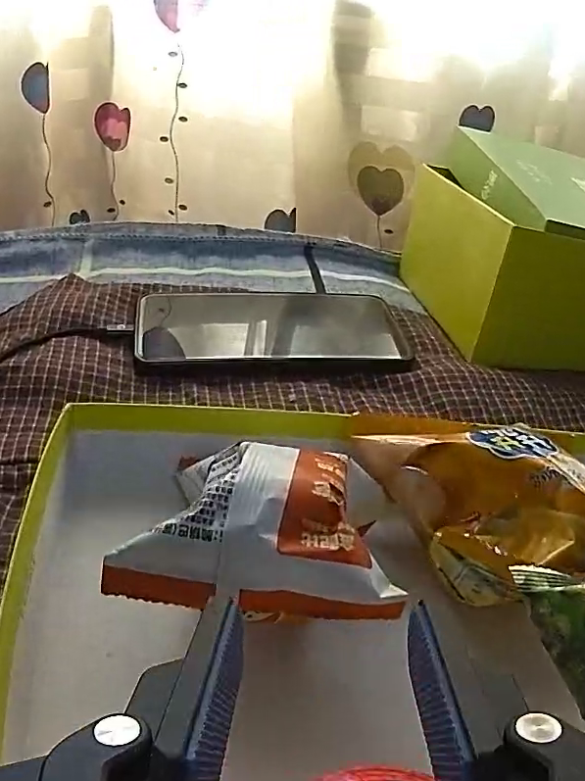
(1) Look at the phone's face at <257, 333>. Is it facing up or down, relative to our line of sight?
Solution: Up
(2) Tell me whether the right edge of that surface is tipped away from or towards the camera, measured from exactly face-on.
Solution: Away
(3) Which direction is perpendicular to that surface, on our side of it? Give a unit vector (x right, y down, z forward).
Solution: [0.14, -0.79, -0.60]
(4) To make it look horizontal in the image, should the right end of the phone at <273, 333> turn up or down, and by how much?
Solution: 0 degrees
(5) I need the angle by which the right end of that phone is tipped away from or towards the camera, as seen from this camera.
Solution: 12 degrees away
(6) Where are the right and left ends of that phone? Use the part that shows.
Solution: <416, 336> and <129, 335>
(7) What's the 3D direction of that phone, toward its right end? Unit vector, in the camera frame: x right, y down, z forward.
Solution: [0.97, -0.01, 0.23]
